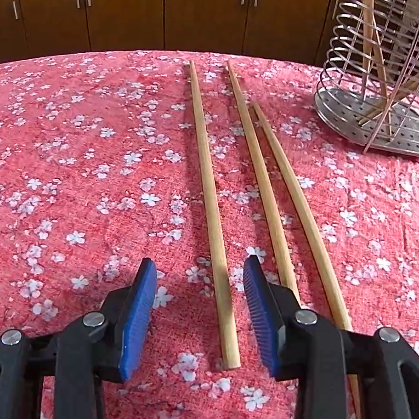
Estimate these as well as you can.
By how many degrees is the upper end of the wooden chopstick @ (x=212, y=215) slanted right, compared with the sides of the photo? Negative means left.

-8

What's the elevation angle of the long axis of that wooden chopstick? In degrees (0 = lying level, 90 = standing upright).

0 degrees.

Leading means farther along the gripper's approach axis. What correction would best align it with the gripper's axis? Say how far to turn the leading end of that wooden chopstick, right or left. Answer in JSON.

{"turn": "right", "degrees": 6}

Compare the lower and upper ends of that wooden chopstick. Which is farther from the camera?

Upper.

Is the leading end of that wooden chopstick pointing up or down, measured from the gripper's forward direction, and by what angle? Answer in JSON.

{"direction": "up", "degrees": 36}

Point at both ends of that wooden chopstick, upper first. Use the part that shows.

(x=191, y=60) and (x=232, y=368)

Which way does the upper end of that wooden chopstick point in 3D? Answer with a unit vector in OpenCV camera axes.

x=-0.10, y=-0.81, z=0.58

